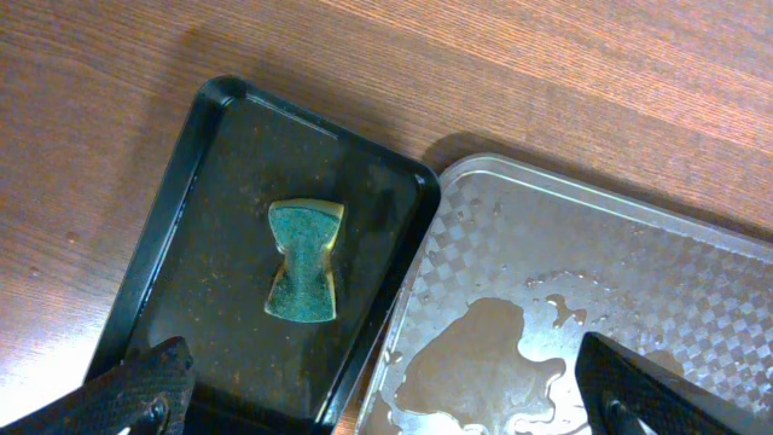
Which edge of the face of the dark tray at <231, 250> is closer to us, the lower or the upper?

upper

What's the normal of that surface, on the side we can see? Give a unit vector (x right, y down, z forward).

(0.08, 0.13, -0.99)

